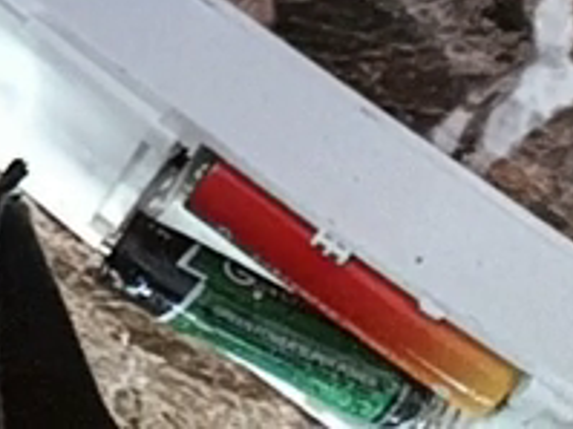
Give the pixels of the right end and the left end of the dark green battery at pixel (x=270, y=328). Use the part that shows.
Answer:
(x=425, y=416) and (x=120, y=235)
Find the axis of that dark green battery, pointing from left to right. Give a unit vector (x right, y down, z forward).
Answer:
x=0.84, y=0.53, z=0.09
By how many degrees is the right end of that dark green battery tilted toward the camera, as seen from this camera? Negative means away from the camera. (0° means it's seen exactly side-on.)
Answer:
-9
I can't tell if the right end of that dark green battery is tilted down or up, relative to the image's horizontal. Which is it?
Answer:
Down.
